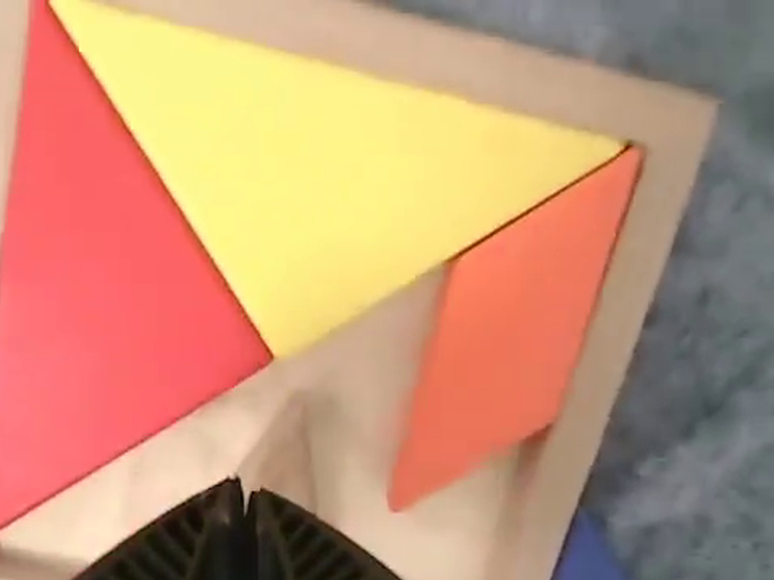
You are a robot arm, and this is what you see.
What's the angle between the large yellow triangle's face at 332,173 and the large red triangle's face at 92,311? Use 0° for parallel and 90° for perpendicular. 2 degrees
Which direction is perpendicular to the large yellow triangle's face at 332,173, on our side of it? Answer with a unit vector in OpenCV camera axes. (0.18, 0.15, -0.97)
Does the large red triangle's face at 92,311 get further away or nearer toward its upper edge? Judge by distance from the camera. nearer
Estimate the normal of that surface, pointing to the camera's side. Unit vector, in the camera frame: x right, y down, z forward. (0.14, 0.13, -0.98)
